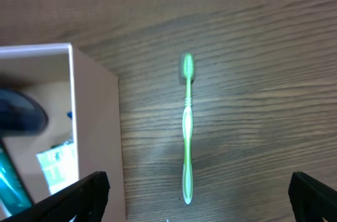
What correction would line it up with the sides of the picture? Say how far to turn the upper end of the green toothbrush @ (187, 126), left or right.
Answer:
0°
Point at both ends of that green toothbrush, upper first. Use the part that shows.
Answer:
(188, 52) and (187, 203)
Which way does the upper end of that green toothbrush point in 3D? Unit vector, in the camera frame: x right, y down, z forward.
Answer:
x=0.00, y=-1.00, z=-0.02
